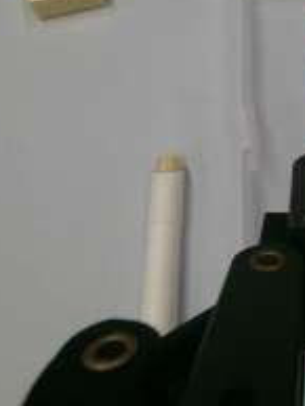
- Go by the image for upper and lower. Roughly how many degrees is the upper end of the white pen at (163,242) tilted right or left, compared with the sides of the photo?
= 4 degrees right
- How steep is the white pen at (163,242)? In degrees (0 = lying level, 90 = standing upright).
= 4 degrees
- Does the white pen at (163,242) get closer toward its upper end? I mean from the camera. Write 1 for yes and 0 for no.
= 0
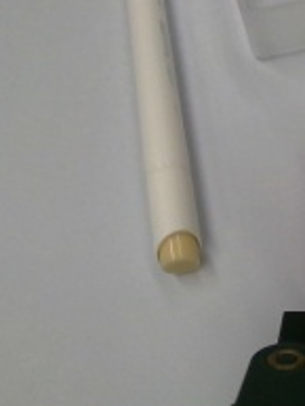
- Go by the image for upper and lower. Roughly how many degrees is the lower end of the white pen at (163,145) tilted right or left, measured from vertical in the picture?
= 7 degrees right
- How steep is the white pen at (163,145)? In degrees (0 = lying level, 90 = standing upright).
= 0 degrees
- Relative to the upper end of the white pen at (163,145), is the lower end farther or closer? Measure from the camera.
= Closer
